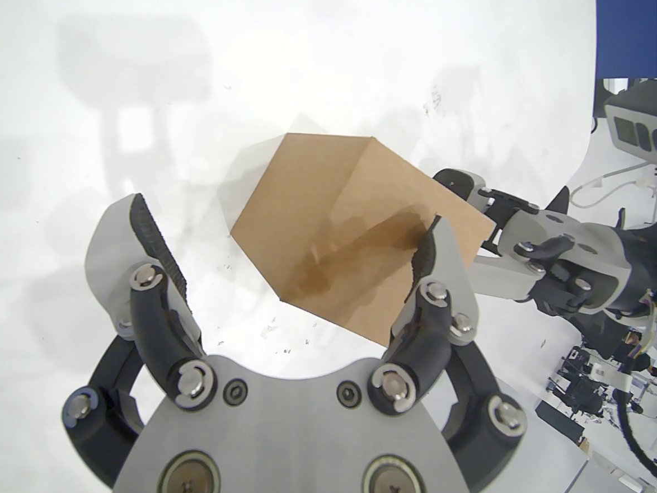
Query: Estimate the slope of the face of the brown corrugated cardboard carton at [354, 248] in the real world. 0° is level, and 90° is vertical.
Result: 20 degrees
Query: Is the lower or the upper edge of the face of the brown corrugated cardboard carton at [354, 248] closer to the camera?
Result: upper
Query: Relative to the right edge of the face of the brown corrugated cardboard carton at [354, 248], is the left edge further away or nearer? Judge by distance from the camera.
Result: nearer
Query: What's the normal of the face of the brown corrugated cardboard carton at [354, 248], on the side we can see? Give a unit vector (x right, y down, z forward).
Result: (0.28, 0.32, -0.91)
